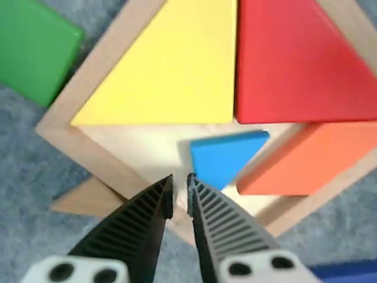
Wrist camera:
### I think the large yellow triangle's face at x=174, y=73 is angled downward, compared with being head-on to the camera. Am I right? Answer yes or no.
Yes

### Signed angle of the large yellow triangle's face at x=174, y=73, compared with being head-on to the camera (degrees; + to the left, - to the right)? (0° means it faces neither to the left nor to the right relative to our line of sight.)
7

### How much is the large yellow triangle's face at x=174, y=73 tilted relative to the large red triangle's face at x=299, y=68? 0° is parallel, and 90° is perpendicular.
2°

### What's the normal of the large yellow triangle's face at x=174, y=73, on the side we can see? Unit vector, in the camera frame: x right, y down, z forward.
x=-0.07, y=0.42, z=-0.90

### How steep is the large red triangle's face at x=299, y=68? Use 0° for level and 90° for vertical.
2°

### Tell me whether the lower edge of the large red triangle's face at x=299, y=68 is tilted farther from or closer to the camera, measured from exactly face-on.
Farther

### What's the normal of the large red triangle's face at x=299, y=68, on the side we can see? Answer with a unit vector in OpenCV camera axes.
x=-0.04, y=0.40, z=-0.91

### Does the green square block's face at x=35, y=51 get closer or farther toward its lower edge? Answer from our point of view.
Farther

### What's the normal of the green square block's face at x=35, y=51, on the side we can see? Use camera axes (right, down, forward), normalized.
x=-0.04, y=0.42, z=-0.90

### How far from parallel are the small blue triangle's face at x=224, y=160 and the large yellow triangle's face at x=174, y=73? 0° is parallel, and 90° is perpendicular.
3°

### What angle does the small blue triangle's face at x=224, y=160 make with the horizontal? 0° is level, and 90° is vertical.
2°

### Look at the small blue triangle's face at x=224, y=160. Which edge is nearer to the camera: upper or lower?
Upper

